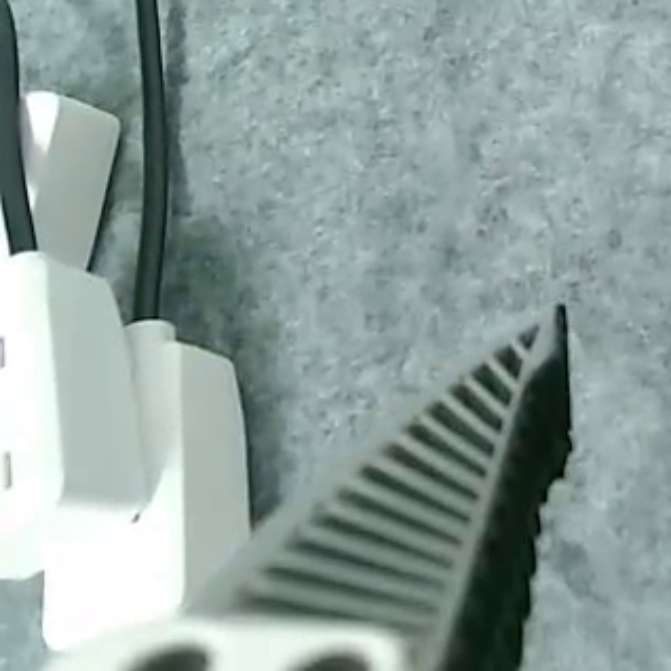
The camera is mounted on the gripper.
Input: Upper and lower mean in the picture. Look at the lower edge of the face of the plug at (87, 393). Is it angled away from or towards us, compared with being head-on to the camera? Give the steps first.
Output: Normal (right, down, forward): x=0.74, y=-0.46, z=-0.49
Result: towards
